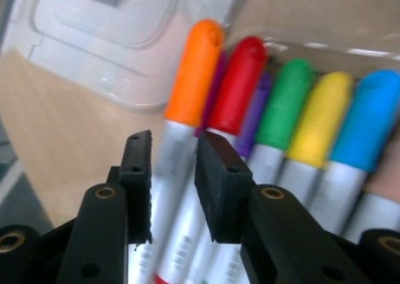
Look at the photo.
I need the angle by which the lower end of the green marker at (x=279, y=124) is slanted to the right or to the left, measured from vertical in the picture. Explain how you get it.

Ends: lower (x=256, y=182); upper (x=303, y=59)
Result: to the left by 21 deg

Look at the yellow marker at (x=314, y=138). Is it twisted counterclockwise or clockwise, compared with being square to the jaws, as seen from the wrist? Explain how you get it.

Ends: upper (x=339, y=72); lower (x=290, y=198)
Axis, lower to upper (right, down, forward): [0.34, -0.94, 0.01]
Fingers: [-0.19, -0.31, 0.93]
Result: clockwise

